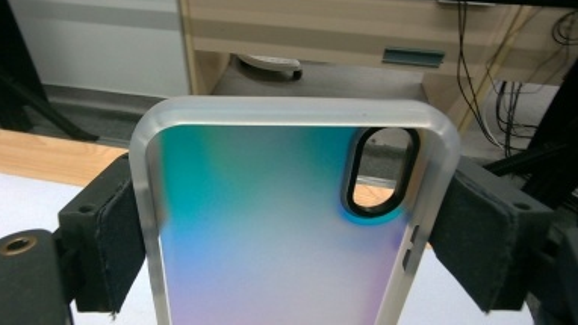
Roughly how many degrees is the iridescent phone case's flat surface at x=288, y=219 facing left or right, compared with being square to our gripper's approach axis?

4° right

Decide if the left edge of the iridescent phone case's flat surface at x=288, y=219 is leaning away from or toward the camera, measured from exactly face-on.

Toward

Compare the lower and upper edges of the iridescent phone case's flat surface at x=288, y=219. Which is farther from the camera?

Lower

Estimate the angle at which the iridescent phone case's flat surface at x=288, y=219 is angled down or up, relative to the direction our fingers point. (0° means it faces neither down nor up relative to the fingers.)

8° down

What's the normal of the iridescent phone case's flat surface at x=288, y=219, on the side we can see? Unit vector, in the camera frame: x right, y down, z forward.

x=0.15, y=0.49, z=-0.86

